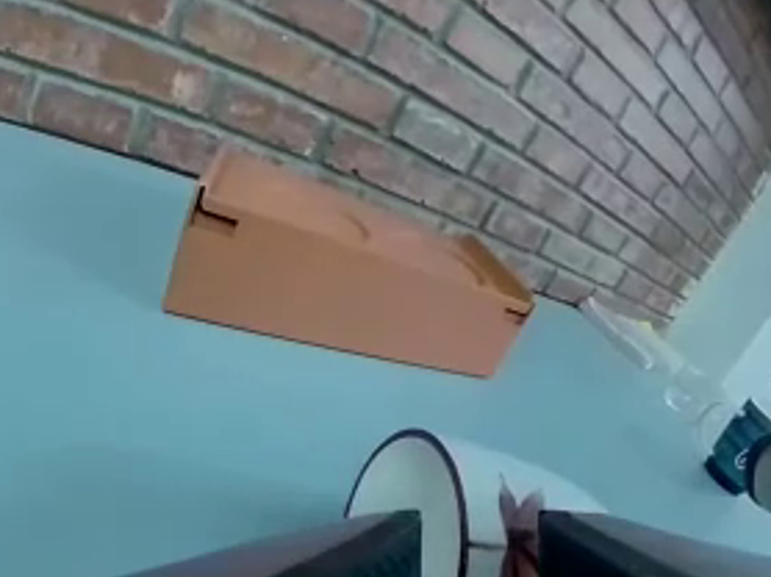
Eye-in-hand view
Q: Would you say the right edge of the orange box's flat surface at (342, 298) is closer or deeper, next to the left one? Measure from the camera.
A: Deeper
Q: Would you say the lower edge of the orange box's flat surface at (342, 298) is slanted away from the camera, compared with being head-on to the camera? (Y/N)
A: Y
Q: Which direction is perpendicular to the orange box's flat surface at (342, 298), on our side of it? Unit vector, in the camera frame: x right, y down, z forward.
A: (0.23, 0.49, -0.84)
